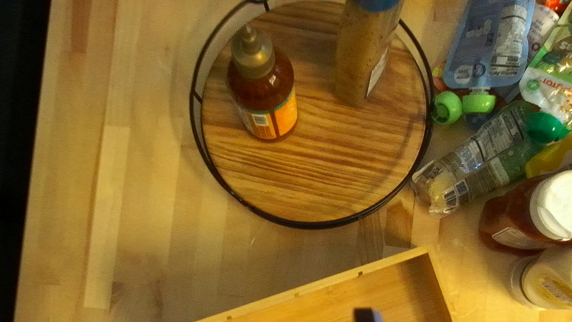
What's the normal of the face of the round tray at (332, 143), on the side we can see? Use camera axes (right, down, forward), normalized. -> (-0.08, -0.24, -0.97)
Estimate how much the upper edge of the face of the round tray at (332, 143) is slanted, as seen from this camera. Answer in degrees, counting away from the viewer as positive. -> 16
